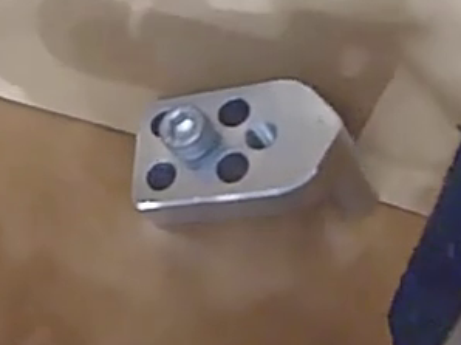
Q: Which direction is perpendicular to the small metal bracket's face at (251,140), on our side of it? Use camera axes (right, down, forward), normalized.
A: [-0.30, -0.29, -0.91]
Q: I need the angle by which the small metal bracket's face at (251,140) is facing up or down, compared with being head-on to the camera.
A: 20° up
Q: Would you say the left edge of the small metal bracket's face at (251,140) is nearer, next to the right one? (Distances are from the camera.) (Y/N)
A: N
